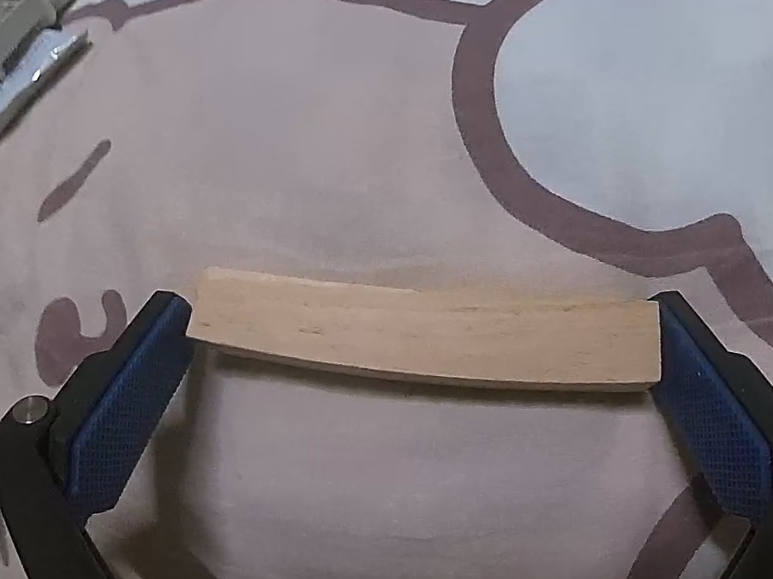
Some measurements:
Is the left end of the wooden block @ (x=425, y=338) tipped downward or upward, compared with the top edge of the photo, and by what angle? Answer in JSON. {"direction": "up", "degrees": 6}
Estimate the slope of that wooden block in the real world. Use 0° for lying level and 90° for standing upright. 5°
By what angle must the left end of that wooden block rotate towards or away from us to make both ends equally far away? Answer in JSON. {"turn": "towards", "degrees": 6}
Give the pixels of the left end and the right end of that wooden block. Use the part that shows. (x=192, y=299) and (x=661, y=350)
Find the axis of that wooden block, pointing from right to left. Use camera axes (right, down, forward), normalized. (-0.98, -0.11, 0.16)
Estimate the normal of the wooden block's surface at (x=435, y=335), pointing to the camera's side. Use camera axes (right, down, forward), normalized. (-0.13, -0.26, -0.96)
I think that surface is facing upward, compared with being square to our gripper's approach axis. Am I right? Yes
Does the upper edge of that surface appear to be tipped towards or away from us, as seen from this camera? Away
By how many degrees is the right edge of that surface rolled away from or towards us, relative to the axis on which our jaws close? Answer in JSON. {"direction": "towards", "degrees": 5}
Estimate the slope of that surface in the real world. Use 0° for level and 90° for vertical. 6°
